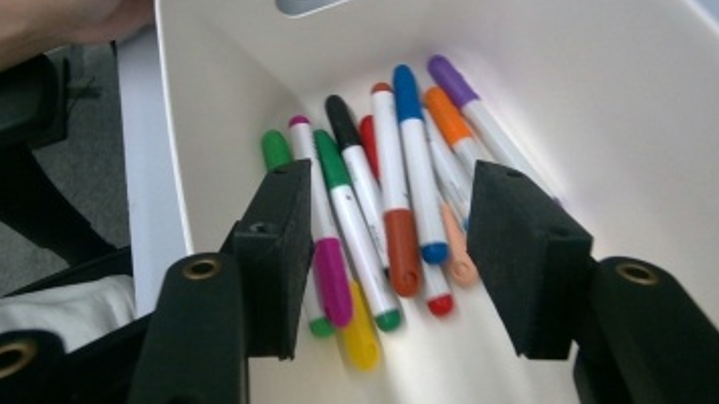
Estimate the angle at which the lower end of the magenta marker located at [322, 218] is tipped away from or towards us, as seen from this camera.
Towards by 25 deg.
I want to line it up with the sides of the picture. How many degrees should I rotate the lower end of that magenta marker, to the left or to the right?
Turn it left by 11 deg.
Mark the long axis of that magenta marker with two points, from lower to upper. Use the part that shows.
[342, 326] and [302, 114]
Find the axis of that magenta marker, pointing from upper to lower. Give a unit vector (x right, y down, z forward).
[0.21, 0.88, -0.42]
